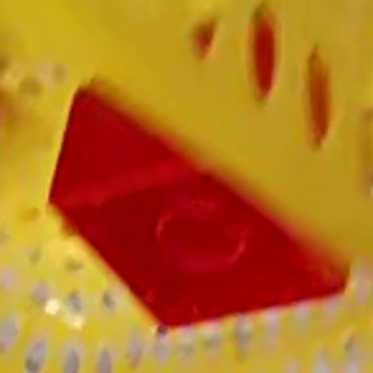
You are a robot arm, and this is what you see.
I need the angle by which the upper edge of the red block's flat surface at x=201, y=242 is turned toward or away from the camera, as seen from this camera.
52° toward
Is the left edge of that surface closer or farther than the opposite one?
farther
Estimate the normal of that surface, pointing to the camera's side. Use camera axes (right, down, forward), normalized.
[-0.14, 0.75, -0.64]
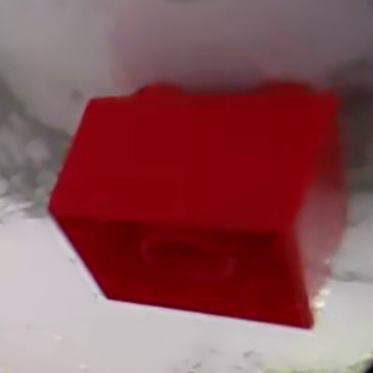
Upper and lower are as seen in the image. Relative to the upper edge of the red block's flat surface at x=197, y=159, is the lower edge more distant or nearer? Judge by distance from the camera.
nearer
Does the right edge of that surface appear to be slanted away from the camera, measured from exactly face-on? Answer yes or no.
no
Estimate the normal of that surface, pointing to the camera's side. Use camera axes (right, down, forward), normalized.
[-0.14, -0.54, -0.83]
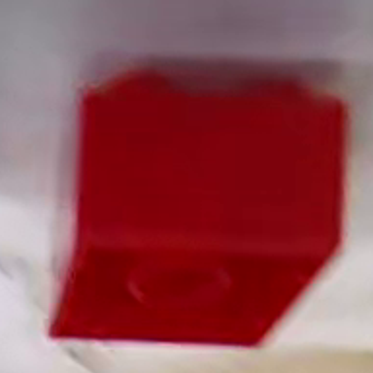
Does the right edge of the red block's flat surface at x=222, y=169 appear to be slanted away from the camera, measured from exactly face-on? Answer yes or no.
yes
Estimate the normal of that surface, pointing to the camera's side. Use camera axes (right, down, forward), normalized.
[0.25, -0.57, -0.78]
